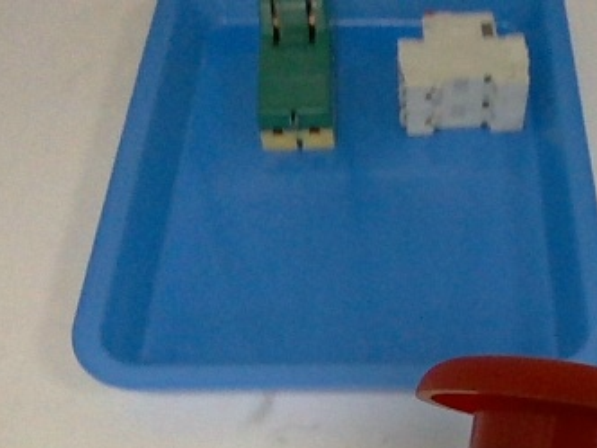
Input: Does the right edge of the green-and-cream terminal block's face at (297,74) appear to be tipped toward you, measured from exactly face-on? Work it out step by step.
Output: Normal (right, down, forward): (-0.16, -0.60, -0.78)
Result: Yep.
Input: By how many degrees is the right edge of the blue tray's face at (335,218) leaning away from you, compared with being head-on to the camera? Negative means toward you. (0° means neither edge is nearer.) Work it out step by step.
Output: Normal (right, down, forward): (-0.13, -0.67, -0.73)
Result: -7
